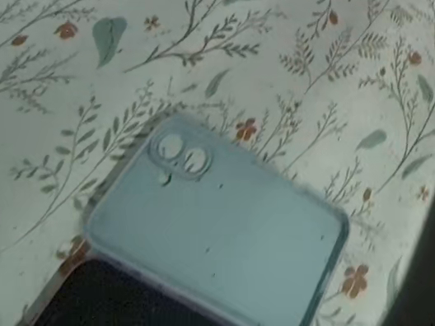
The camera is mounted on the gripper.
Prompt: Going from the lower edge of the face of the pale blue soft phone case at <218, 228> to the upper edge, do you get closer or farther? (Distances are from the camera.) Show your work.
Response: Normal (right, down, forward): x=0.13, y=-0.25, z=-0.96
Result: farther

